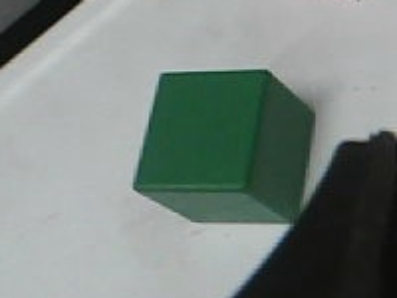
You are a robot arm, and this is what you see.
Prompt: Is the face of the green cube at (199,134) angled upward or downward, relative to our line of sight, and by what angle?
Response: 21 deg up

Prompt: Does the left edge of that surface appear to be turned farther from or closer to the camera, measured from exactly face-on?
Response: farther

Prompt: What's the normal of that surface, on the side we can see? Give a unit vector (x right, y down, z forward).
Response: x=-0.50, y=-0.30, z=-0.81

